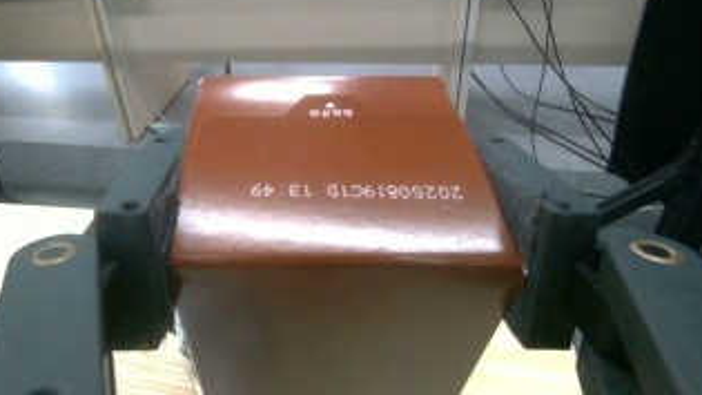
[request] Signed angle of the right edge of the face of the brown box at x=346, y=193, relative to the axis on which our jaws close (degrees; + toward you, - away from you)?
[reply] 0
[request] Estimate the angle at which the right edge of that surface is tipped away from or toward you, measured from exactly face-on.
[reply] 8 degrees away
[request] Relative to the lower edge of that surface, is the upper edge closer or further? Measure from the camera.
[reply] further
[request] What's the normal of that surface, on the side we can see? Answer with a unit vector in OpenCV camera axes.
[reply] (0.11, -0.68, -0.72)
